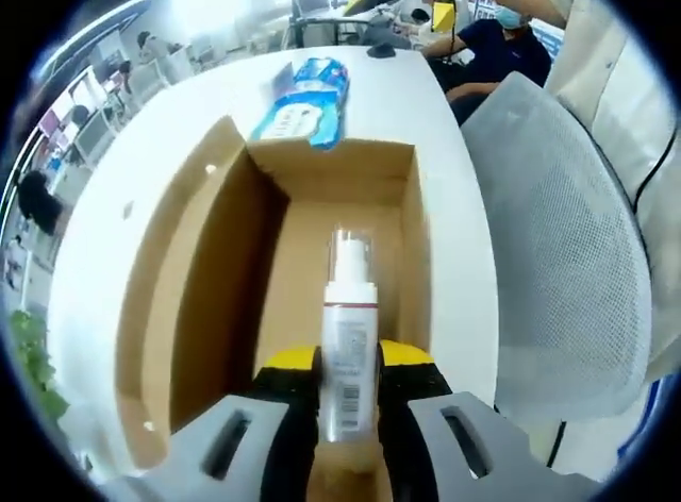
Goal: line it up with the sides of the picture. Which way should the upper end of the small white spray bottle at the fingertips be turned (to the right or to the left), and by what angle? turn it 2° left
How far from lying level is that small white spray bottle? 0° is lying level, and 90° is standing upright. 1°
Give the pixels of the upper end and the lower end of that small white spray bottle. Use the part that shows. (352,229) and (345,442)
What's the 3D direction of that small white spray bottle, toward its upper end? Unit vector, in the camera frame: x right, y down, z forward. x=0.04, y=-0.91, z=0.40
